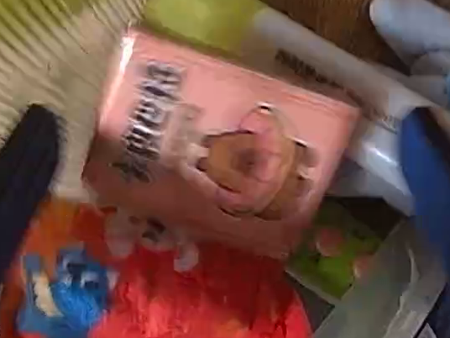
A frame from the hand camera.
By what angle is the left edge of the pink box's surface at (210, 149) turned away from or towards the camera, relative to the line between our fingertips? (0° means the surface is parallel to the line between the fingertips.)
5° towards
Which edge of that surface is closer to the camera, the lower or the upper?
upper
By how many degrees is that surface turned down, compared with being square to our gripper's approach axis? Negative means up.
-15
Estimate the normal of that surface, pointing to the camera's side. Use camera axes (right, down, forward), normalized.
x=0.09, y=0.38, z=-0.92
